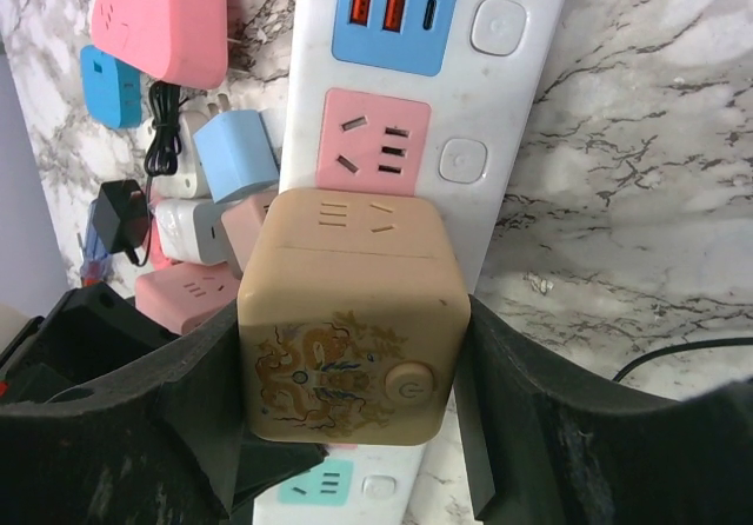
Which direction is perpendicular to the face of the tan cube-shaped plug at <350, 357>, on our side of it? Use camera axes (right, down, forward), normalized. [0.05, 0.44, -0.90]
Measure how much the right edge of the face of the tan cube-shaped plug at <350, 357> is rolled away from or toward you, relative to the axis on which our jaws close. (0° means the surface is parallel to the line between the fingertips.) away by 3 degrees
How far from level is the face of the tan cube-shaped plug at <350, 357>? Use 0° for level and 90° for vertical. 42 degrees
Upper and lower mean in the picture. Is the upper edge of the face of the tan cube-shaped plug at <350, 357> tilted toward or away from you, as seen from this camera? toward
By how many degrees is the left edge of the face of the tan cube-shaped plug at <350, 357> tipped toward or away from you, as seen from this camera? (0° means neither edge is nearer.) 0 degrees
